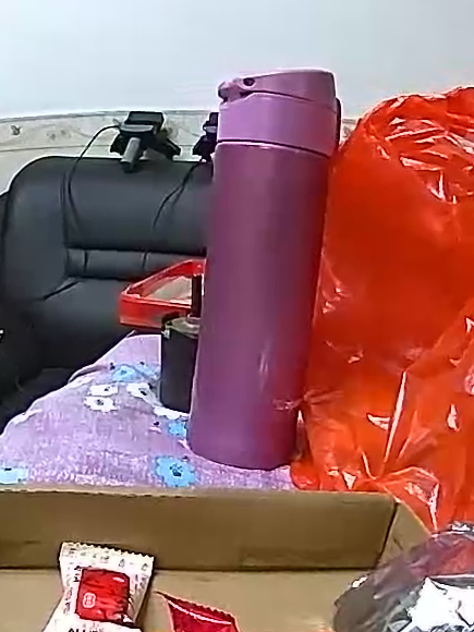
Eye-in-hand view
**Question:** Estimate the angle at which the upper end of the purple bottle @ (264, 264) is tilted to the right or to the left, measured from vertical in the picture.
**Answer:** 5 degrees to the right

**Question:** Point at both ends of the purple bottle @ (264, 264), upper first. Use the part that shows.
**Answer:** (278, 64) and (239, 466)

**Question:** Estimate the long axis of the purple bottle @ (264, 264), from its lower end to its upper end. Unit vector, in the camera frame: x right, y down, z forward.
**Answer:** [0.11, -0.99, -0.12]

